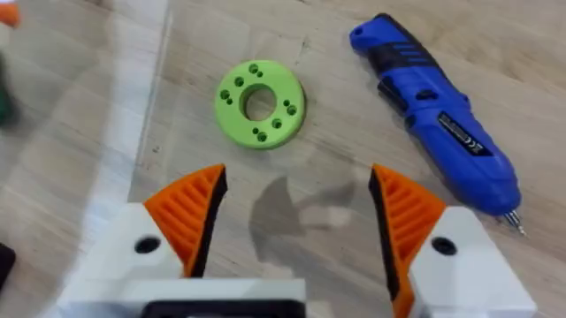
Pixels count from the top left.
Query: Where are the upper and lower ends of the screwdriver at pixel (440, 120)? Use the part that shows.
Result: (369, 16) and (520, 236)
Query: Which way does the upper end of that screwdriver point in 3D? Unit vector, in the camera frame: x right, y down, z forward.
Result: (-0.46, -0.86, 0.23)
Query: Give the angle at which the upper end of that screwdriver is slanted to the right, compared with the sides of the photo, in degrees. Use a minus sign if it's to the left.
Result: -35
